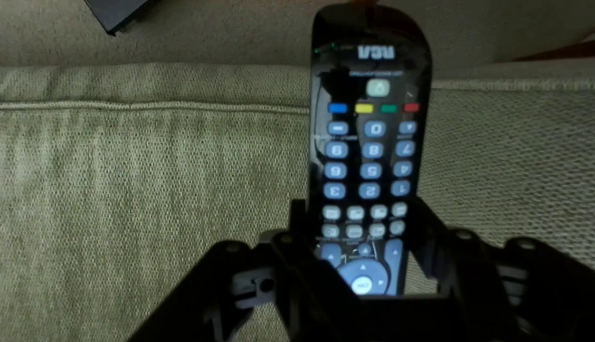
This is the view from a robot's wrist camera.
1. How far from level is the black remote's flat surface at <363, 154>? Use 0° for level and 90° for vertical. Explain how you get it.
Normal (right, down, forward): x=0.09, y=0.30, z=-0.95
Up: x=0.07, y=0.16, z=-0.98
Result: 8 degrees
